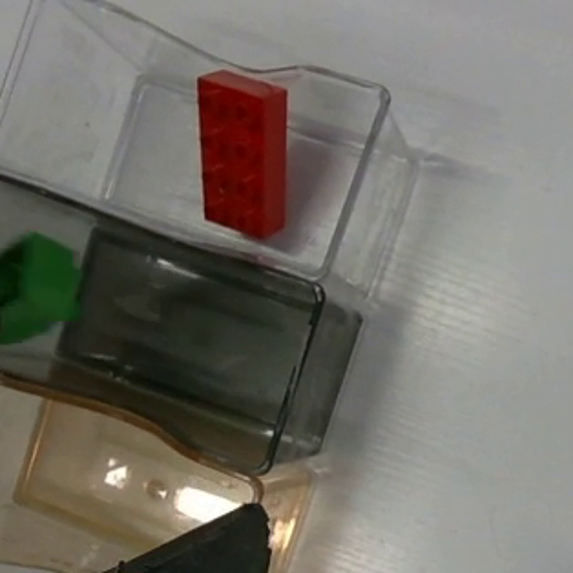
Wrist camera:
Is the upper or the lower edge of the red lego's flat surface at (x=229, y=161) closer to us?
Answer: upper
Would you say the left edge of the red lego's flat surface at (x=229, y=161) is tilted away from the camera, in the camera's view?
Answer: yes
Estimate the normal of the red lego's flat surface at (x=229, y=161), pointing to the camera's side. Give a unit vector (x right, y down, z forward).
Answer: [-0.49, 0.36, -0.80]
